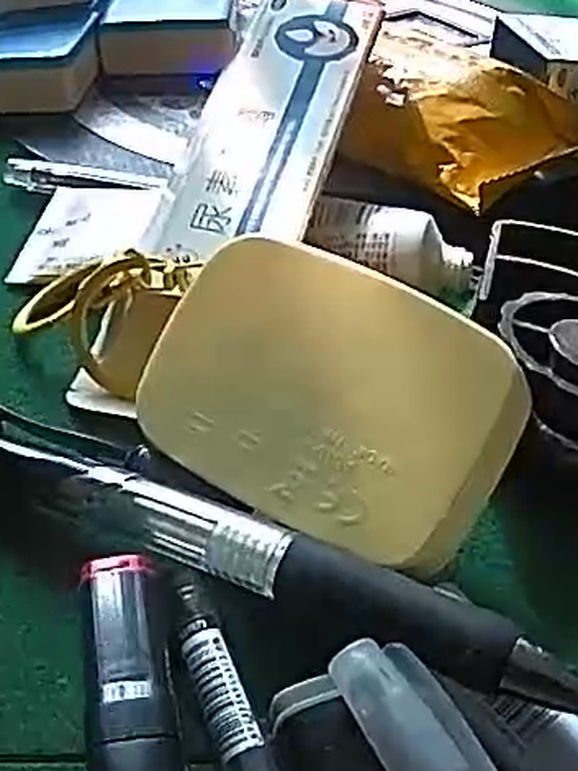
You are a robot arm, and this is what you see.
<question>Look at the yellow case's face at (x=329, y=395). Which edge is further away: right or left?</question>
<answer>The left edge.</answer>
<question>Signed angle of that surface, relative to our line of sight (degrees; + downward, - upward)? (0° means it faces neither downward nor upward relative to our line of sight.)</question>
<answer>-16</answer>
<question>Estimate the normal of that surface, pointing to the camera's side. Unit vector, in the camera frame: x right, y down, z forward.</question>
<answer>[-0.35, -0.26, -0.90]</answer>
